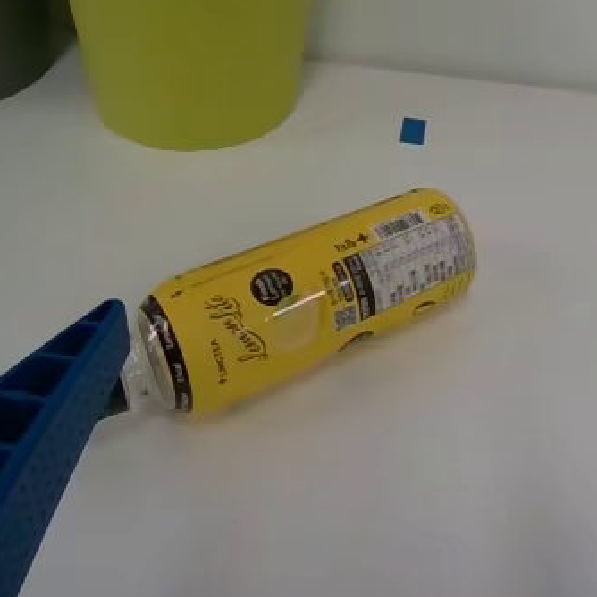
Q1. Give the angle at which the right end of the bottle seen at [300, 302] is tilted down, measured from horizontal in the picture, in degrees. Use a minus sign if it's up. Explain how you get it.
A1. Ends: right [467, 225]; left [115, 385]
Result: -24

